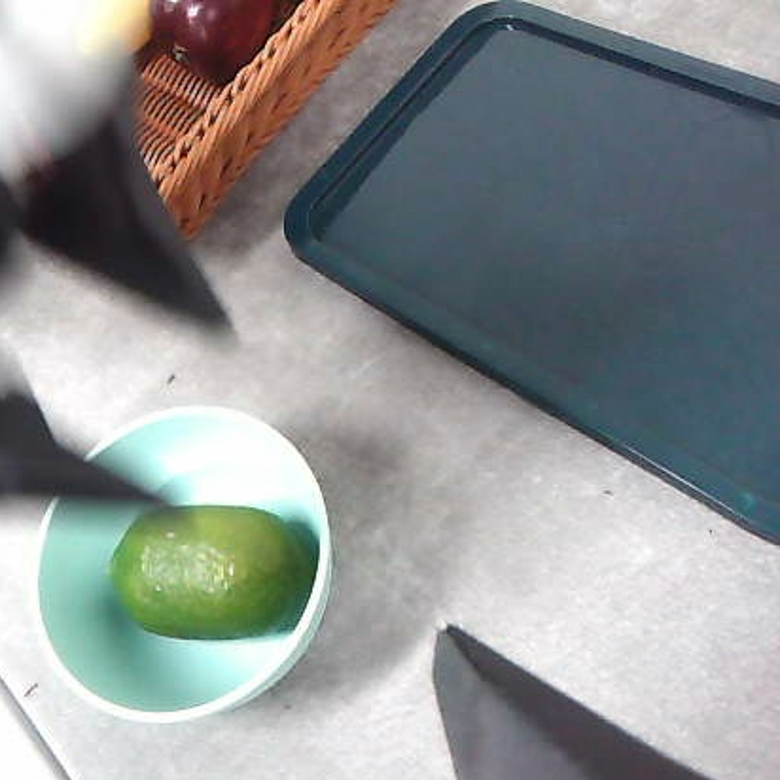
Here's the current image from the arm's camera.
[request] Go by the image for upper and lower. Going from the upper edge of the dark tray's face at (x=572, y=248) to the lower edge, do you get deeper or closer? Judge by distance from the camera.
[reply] Closer
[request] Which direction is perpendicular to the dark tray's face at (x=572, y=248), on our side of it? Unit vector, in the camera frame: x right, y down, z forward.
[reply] [-0.20, -0.46, -0.86]
